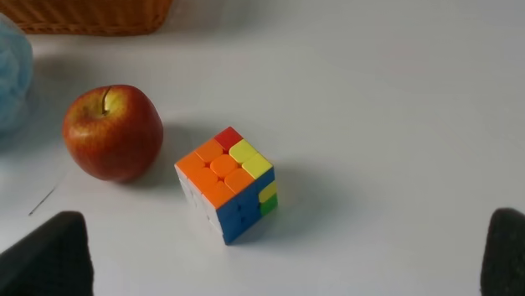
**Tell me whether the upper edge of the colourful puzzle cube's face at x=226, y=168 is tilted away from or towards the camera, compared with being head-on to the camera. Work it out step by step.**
Normal (right, down, forward): x=-0.08, y=-0.62, z=-0.78
Result: Away from the camera.

